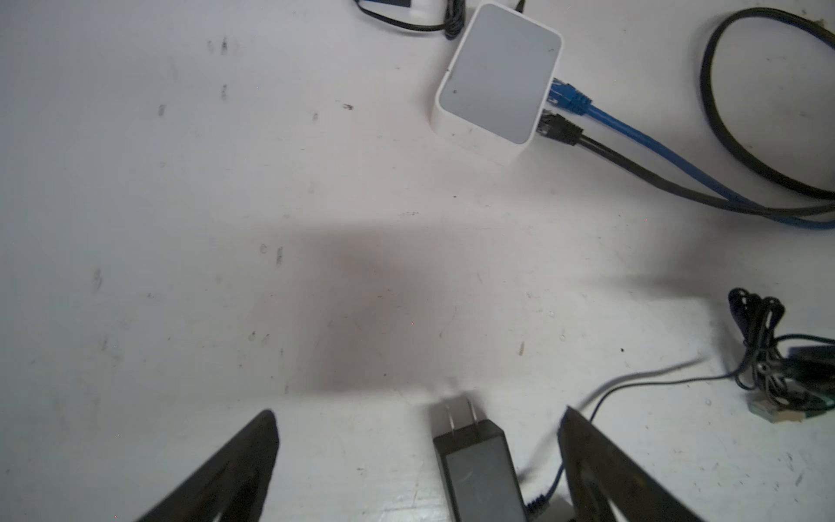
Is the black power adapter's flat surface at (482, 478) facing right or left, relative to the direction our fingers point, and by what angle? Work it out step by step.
Normal (right, down, forward): x=0.14, y=-0.21, z=-0.97
Fingers: x=-0.02, y=-0.47, z=0.88
Result: Right by 9°.
